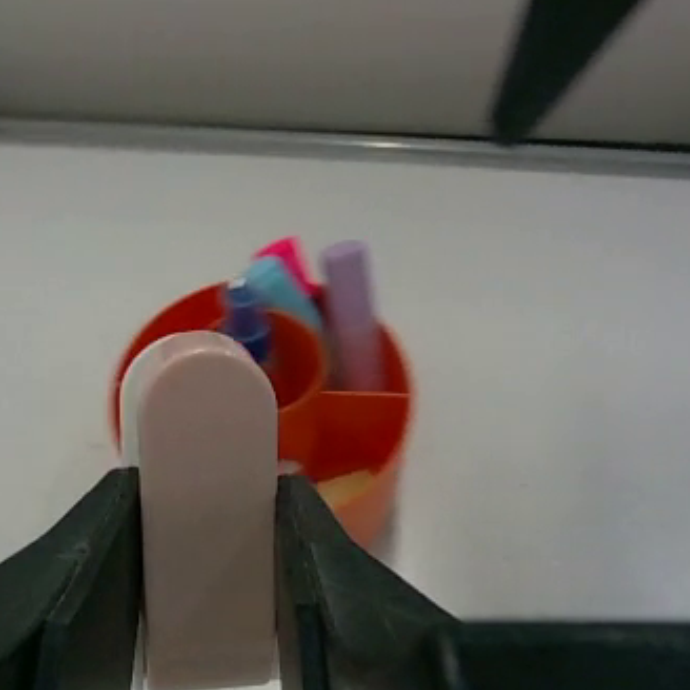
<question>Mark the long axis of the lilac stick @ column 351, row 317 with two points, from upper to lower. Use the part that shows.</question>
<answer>column 345, row 242 and column 358, row 392</answer>
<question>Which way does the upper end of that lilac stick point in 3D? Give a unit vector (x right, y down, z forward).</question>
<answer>x=-0.09, y=-0.90, z=-0.42</answer>
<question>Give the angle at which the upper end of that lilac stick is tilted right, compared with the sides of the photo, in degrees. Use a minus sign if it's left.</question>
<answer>-5</answer>
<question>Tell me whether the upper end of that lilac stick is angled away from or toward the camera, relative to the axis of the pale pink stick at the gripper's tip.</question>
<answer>Toward.</answer>
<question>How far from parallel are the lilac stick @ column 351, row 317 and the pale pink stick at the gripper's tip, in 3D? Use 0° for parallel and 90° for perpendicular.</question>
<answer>19 deg.</answer>
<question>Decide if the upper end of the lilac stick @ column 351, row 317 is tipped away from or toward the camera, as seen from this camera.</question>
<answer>Toward.</answer>
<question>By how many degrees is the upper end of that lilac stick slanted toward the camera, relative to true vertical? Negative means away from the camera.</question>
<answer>-26</answer>
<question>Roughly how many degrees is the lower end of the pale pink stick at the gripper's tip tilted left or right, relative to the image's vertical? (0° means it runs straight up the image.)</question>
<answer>Right by 2 deg.</answer>
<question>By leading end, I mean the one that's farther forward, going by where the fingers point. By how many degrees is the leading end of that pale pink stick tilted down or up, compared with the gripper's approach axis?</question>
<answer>Up by 50 deg.</answer>
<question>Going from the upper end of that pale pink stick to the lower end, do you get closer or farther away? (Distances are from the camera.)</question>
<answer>Farther away.</answer>
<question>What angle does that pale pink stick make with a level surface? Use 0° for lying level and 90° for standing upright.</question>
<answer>45 deg.</answer>
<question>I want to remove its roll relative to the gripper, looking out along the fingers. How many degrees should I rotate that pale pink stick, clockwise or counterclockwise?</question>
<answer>Turn it clockwise by 2 deg.</answer>
